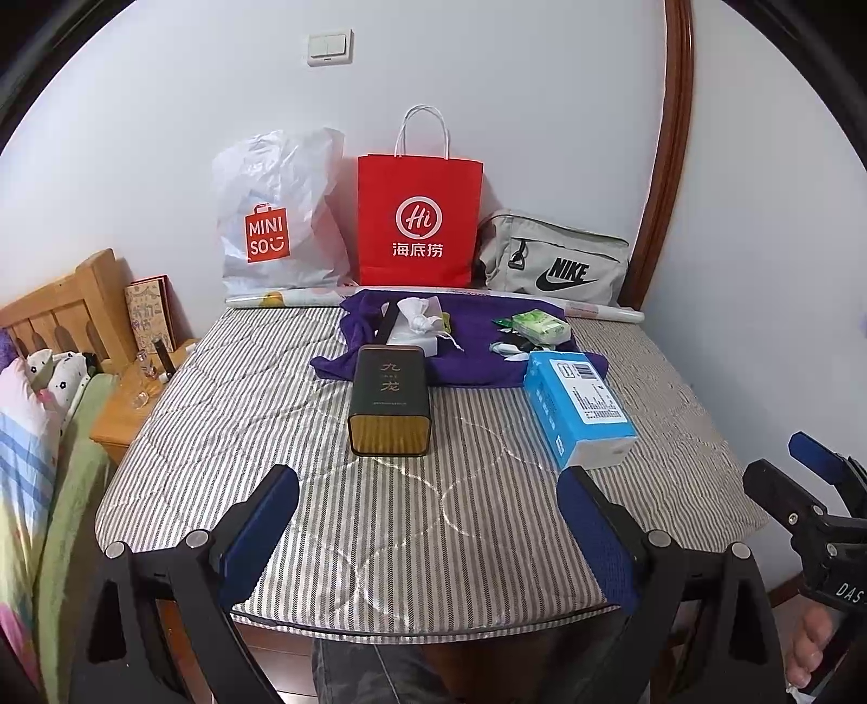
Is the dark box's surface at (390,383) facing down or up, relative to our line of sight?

Up

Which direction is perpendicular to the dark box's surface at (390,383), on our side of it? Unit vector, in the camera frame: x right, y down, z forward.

(0.08, -0.82, -0.56)

